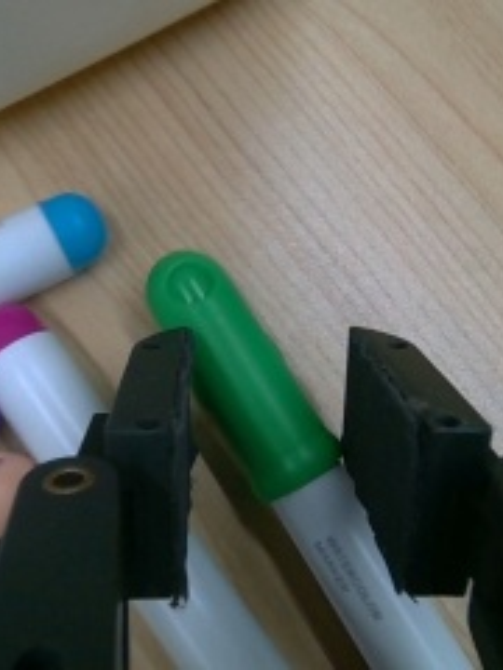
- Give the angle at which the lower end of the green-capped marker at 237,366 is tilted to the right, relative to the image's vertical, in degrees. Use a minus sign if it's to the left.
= 31
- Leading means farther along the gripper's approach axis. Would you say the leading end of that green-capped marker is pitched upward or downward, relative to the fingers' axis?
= up
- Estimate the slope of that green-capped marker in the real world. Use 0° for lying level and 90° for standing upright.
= 2°
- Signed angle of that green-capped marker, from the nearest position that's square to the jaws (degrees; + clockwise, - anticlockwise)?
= -34
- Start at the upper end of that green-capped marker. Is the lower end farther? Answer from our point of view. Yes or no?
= no
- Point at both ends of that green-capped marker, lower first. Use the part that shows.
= 306,482 and 170,253
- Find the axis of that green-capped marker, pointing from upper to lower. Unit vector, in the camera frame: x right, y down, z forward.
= x=0.51, y=0.84, z=-0.17
